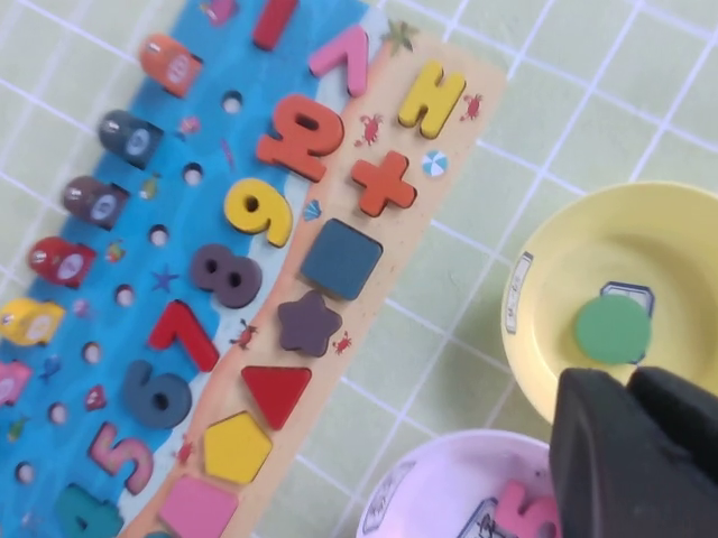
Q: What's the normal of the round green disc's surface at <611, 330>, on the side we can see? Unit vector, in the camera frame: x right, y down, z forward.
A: (-0.23, -0.13, -0.96)
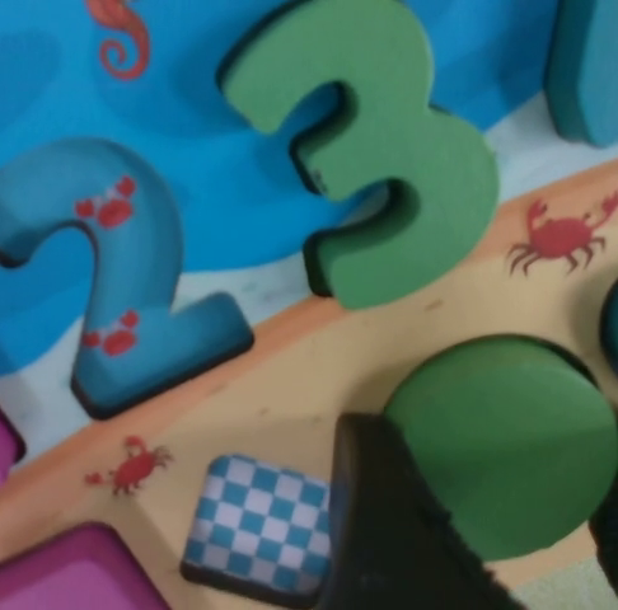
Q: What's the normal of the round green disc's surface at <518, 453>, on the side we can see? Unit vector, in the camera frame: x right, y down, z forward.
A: (0.11, 0.33, -0.94)
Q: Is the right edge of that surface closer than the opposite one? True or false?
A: false
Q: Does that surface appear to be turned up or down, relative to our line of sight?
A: down
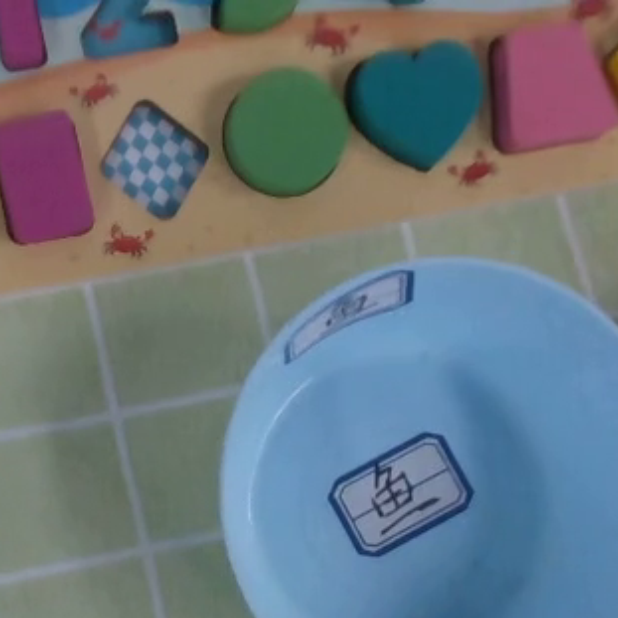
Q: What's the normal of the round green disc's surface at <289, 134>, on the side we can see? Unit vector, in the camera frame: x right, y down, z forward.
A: (0.20, -0.23, -0.95)
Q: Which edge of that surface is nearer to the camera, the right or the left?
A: the left edge
